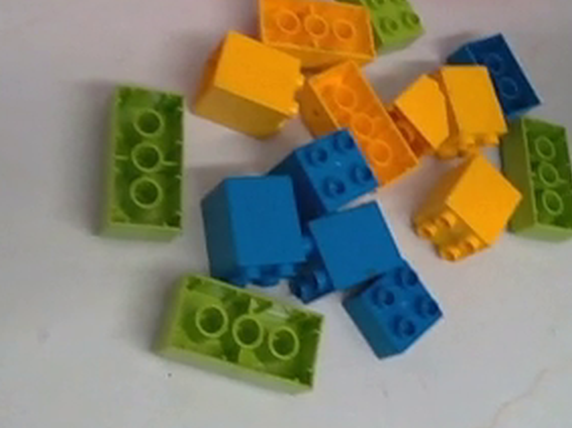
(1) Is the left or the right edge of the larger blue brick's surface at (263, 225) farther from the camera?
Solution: right
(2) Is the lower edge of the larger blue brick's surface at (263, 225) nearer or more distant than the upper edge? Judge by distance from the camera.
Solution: nearer
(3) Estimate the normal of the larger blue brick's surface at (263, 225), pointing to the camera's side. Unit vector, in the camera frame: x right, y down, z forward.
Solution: x=0.39, y=-0.28, z=-0.88
